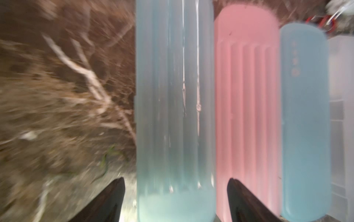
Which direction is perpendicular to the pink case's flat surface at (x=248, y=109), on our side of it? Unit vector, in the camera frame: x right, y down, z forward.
(0.20, -0.05, -0.98)
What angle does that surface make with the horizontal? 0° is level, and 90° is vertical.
1°.
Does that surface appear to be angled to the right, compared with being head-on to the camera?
Yep.
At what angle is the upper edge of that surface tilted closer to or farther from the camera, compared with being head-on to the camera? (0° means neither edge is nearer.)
4° farther from the camera.
